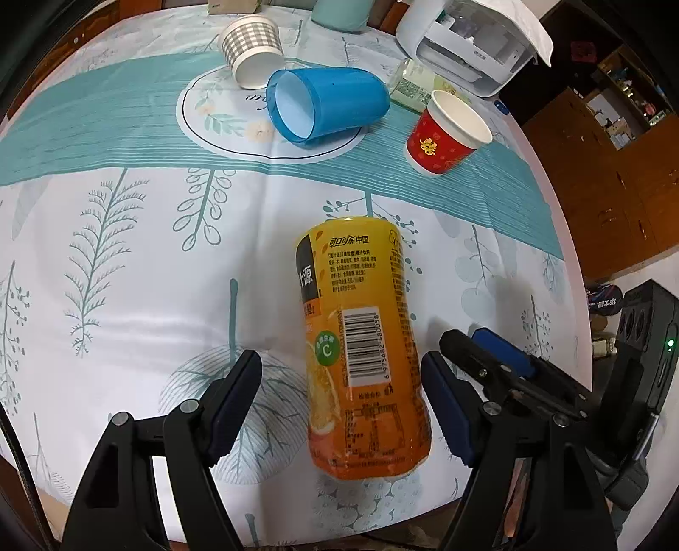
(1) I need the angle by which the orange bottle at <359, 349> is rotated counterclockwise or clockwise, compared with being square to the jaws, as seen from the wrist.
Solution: 8° counterclockwise
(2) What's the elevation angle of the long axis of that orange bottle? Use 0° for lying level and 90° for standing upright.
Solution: 3°
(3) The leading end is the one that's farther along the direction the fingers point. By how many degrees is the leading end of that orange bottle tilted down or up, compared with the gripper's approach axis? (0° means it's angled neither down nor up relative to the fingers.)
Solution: 57° up
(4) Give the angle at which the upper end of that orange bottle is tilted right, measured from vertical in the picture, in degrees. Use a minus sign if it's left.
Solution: -7
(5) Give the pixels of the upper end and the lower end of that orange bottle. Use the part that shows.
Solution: <342, 218> and <374, 478>
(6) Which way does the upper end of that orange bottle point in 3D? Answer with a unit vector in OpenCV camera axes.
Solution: x=-0.11, y=-0.93, z=0.34
